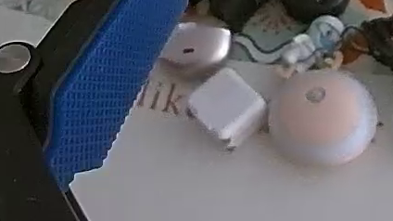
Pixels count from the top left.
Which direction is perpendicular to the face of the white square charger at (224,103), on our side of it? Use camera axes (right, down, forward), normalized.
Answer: [-0.29, -0.40, -0.87]
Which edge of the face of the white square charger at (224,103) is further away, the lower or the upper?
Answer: Upper.
